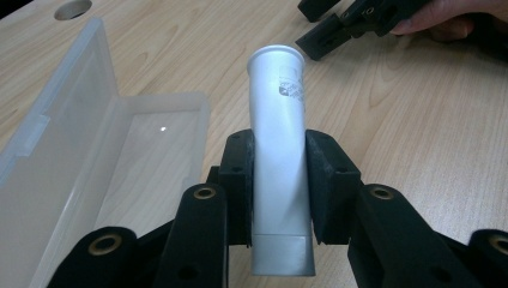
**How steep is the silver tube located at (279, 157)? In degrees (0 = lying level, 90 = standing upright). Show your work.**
Ends: lower (282, 275); upper (275, 45)
Axis, upper to lower (right, down, forward): [0.00, 0.94, -0.35]
Up: [-0.12, -0.54, -0.83]
Result: 12 deg

